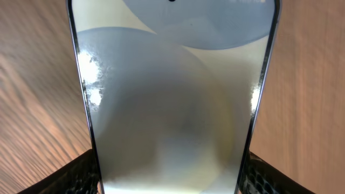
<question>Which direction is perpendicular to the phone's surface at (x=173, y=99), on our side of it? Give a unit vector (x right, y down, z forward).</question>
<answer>x=-0.02, y=0.36, z=-0.93</answer>
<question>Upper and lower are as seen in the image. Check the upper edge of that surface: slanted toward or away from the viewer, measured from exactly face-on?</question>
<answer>toward</answer>
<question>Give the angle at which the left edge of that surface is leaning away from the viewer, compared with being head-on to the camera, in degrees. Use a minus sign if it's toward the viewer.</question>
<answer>1</answer>
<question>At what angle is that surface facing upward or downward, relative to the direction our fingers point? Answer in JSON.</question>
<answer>{"direction": "up", "degrees": 5}</answer>
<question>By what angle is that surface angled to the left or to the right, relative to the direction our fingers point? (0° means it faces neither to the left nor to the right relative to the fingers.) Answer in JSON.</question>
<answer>{"direction": "left", "degrees": 1}</answer>
